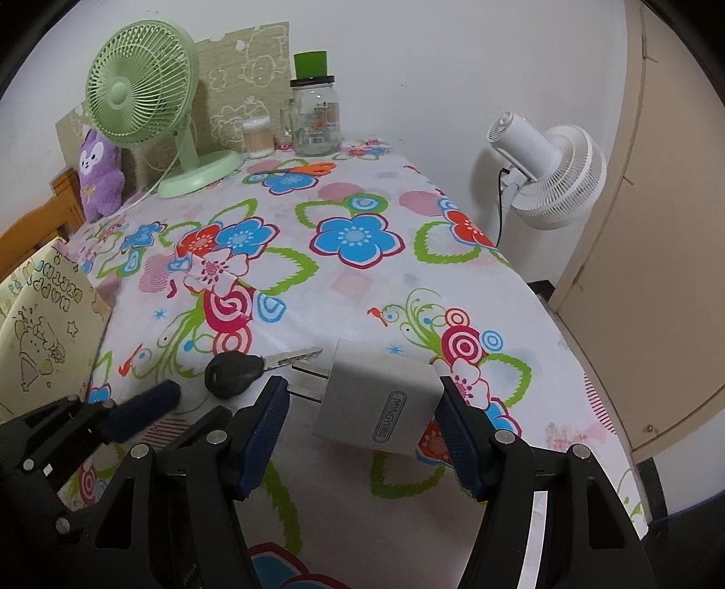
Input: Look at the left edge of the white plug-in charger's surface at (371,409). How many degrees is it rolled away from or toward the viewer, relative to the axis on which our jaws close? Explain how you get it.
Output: Normal (right, down, forward): [-0.01, 0.13, -0.99]
Line between the fingertips: [1.00, 0.00, 0.01]
Result: away by 1°
